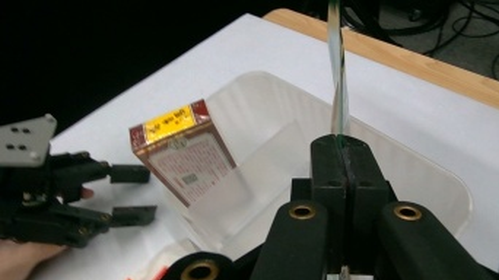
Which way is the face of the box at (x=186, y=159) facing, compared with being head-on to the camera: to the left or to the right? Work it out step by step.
Normal (right, down, forward): [0.30, 0.69, -0.66]
Result: Right.
